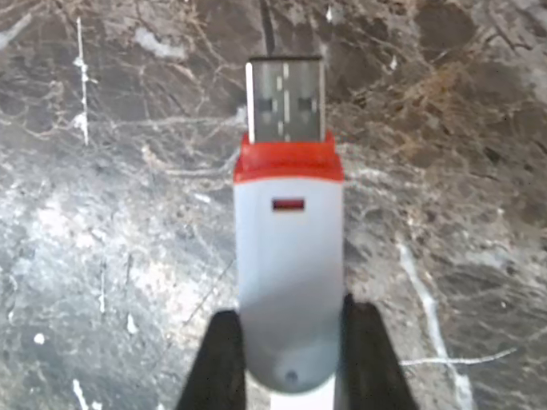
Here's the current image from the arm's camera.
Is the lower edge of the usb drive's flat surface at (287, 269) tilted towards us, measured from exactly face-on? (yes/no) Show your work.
Normal (right, down, forward): [-0.03, 0.47, -0.88]
Result: No.
